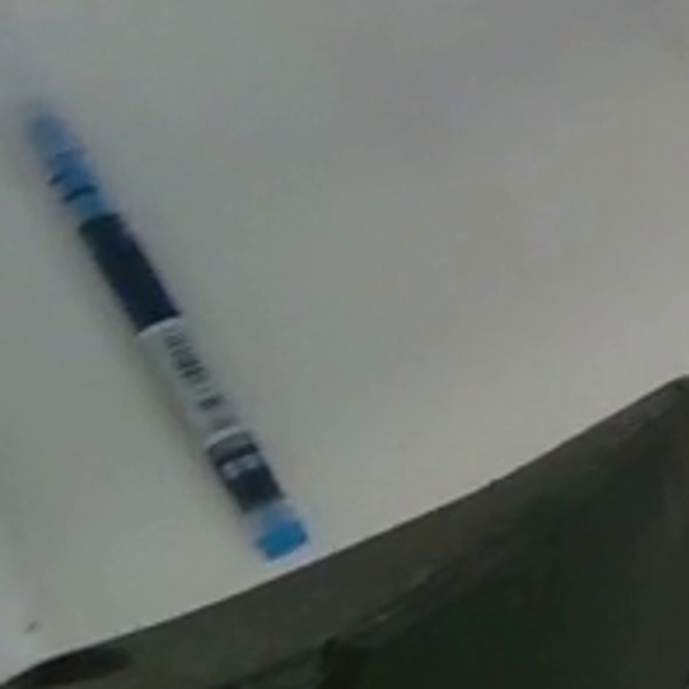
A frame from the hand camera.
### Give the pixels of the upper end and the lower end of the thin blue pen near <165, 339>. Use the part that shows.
<28, 109> and <291, 553>

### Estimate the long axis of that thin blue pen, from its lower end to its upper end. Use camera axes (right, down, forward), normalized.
(-0.46, -0.85, 0.26)

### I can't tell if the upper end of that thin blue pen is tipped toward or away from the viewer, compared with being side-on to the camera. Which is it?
away

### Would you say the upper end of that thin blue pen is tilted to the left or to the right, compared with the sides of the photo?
left

